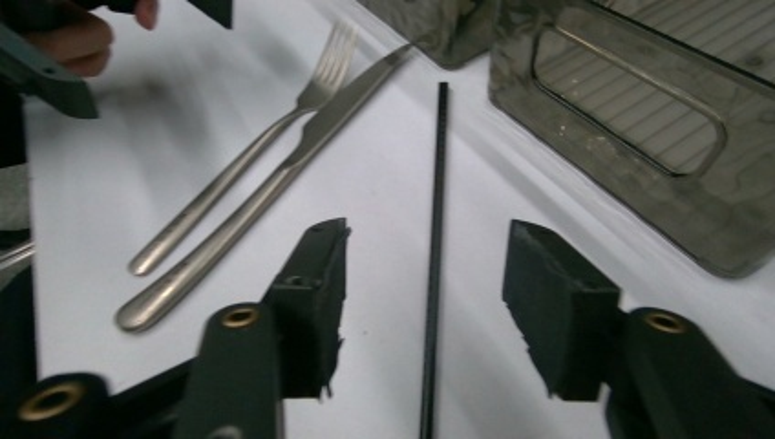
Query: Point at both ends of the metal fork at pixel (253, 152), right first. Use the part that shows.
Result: (364, 42) and (133, 272)
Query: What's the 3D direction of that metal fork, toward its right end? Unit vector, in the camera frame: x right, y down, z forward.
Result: x=0.54, y=-0.74, z=0.40
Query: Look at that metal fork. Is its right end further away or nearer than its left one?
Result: further away
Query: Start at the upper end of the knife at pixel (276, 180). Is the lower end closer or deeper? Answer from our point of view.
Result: closer
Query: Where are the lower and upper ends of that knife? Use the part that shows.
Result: (133, 336) and (406, 40)
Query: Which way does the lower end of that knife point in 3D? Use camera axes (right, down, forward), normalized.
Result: x=-0.54, y=0.74, z=-0.39
